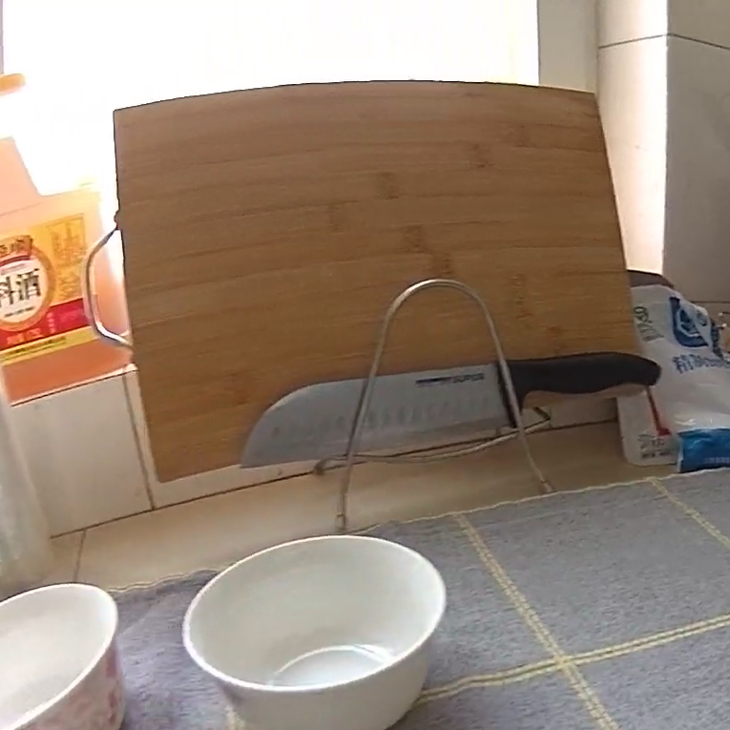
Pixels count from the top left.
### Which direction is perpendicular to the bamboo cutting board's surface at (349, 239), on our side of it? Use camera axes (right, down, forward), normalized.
x=0.26, y=-0.10, z=-0.96

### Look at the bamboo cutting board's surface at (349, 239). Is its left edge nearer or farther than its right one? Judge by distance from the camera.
Nearer.

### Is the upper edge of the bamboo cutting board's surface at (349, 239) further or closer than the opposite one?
Further.

